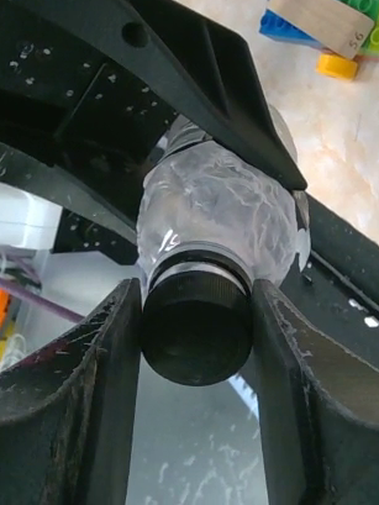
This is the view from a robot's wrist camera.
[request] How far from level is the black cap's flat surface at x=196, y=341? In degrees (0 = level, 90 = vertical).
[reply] 54°
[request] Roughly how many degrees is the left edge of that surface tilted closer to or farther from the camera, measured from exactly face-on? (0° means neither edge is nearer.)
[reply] farther from the camera by 2°
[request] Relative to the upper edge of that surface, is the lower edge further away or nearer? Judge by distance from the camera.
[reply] further away
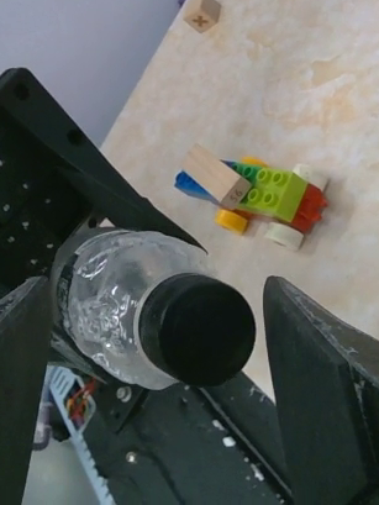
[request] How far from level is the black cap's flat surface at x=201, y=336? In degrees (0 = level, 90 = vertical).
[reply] 74°
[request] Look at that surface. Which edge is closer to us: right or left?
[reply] the left edge
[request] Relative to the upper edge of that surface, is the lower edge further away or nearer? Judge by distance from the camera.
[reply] further away
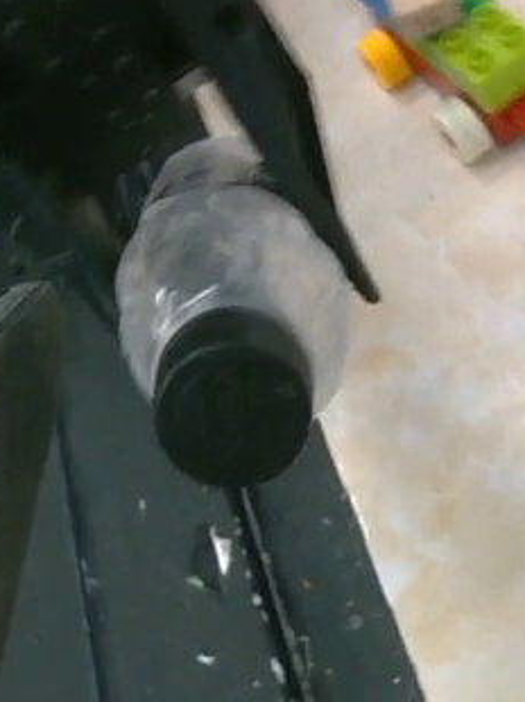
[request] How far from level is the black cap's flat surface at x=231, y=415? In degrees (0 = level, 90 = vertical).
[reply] 52°
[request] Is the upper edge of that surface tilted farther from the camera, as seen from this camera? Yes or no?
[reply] no
